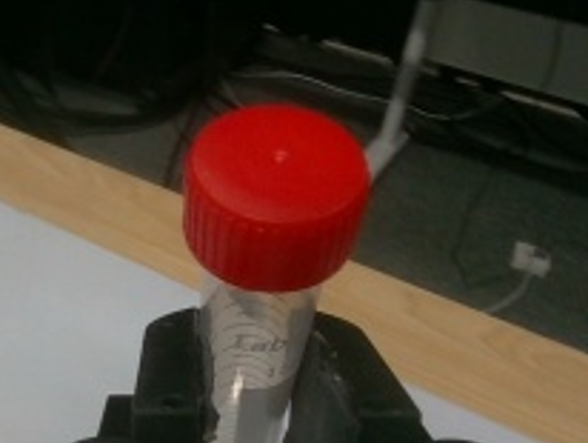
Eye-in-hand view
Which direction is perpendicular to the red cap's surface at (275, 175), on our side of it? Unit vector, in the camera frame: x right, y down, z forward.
x=0.12, y=-0.70, z=-0.70

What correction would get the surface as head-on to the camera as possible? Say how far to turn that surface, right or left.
turn it 8° left

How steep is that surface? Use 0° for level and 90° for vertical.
8°

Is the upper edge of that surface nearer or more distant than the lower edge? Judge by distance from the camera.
more distant

